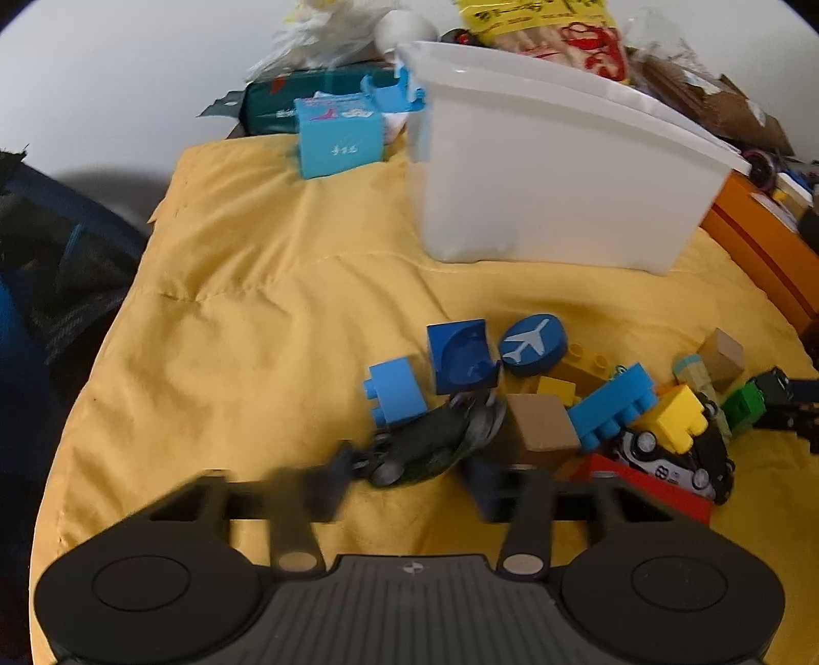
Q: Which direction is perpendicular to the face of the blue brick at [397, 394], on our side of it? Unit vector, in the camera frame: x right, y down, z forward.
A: [-0.06, -0.62, -0.78]
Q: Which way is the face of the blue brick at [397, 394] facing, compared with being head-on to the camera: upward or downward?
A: up
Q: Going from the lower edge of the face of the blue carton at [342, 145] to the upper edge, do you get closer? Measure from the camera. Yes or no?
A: yes
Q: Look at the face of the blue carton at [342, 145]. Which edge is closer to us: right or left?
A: left
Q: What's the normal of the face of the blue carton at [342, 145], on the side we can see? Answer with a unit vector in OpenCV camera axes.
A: [0.29, 0.69, -0.66]
